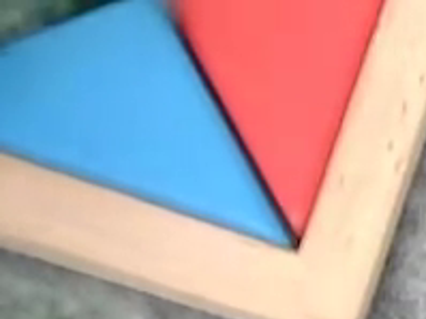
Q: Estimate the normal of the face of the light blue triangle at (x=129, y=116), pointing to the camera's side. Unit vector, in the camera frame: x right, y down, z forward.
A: [-0.15, -0.31, -0.94]
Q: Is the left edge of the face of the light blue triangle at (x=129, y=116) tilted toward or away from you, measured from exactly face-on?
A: away from me
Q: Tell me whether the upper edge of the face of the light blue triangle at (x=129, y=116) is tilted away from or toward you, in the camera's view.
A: away from me
